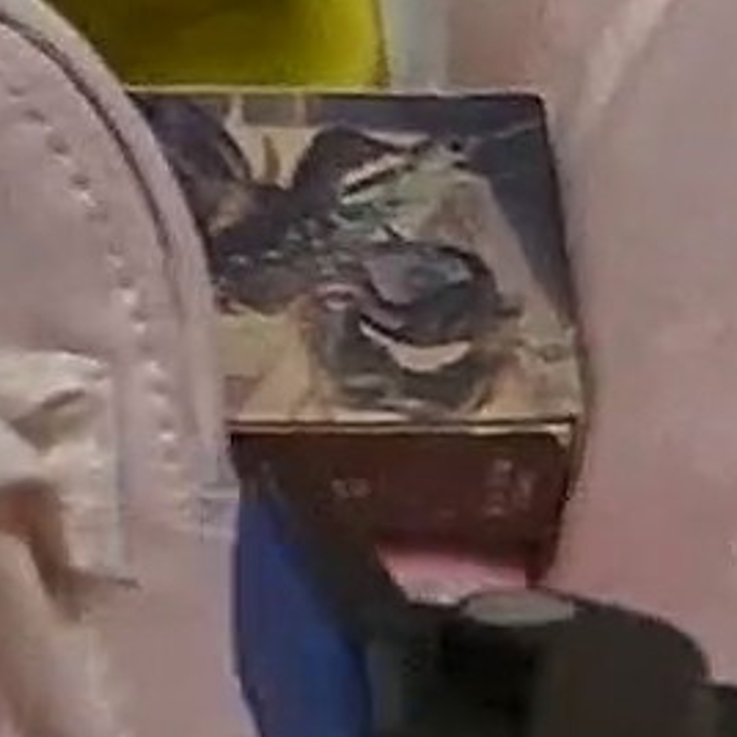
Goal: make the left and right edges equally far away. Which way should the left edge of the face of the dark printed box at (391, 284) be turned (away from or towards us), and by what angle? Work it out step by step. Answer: Normal (right, down, forward): (0.03, -0.62, -0.78)
Result: turn it away from us by 3°
